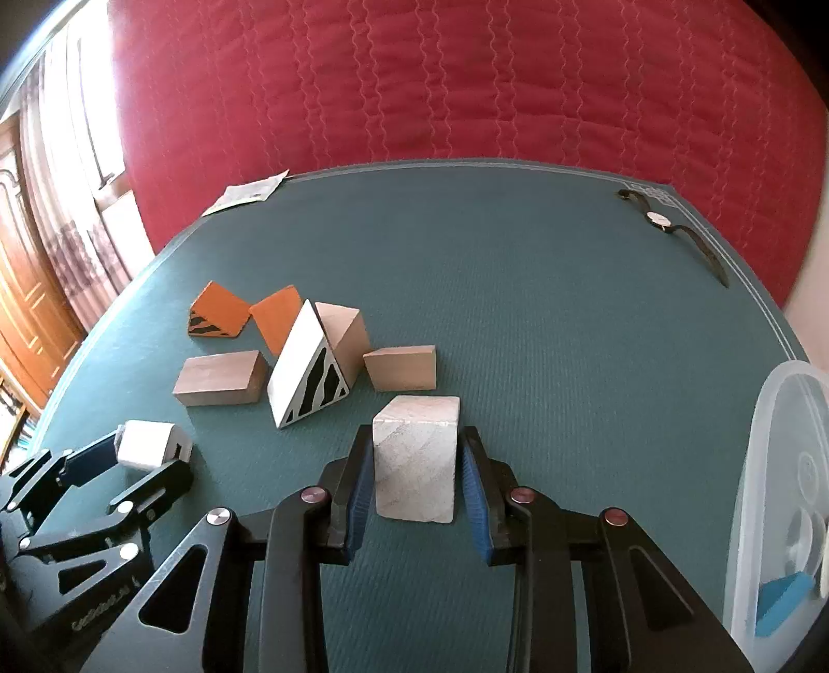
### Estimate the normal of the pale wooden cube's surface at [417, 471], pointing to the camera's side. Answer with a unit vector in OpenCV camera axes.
x=-0.16, y=0.00, z=-0.99

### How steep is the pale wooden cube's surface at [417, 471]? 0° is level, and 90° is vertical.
43 degrees

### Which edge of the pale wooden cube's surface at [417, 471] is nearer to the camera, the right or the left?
Right

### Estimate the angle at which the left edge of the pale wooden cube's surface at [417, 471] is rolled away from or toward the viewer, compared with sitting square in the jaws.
9 degrees away

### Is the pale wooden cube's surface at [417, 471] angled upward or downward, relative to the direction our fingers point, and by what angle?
12 degrees up

